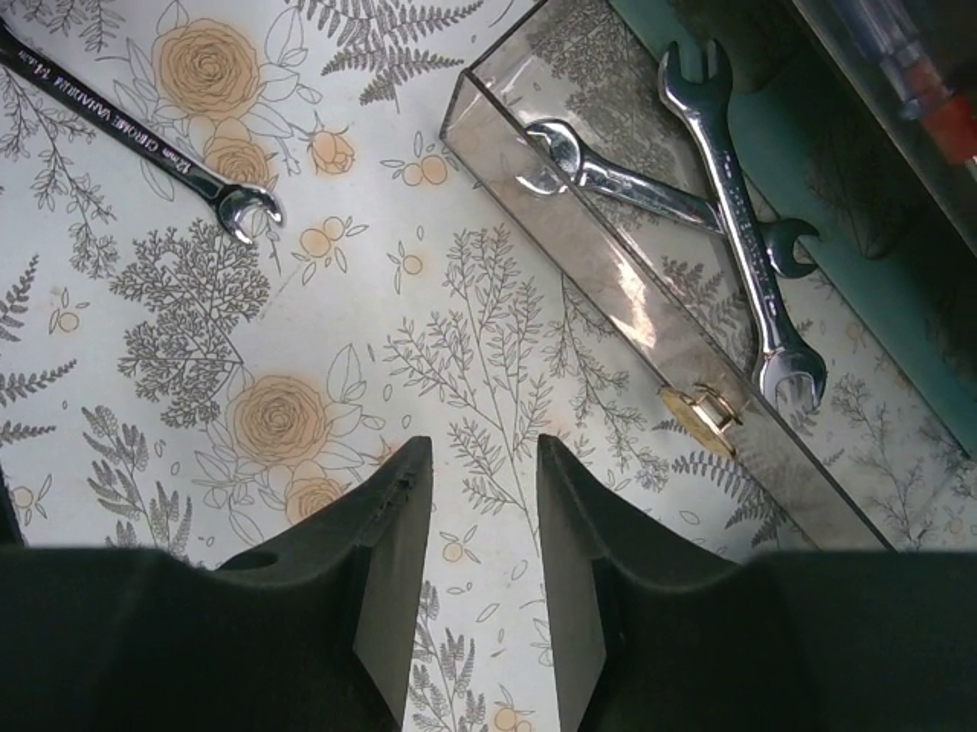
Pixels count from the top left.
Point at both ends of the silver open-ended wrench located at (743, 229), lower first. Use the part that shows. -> (799, 411) and (682, 39)
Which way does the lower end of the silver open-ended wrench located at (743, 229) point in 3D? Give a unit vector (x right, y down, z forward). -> (0.38, 0.91, 0.18)
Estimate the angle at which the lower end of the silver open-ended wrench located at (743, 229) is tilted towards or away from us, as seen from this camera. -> Away from us by 8°.
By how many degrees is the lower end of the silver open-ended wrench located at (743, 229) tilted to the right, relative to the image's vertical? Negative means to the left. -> 18
